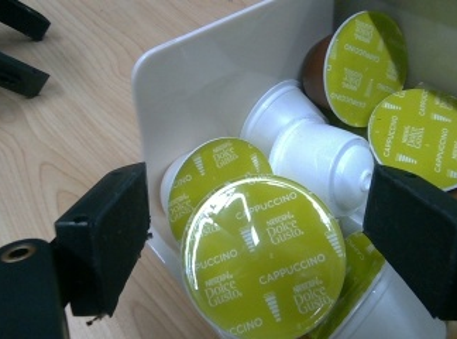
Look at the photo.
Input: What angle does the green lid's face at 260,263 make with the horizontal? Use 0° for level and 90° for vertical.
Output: 23 degrees.
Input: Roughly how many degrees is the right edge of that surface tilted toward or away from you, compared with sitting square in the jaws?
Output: 4 degrees toward me.
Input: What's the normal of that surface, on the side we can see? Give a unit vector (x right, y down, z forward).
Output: (-0.06, -0.29, -0.95)
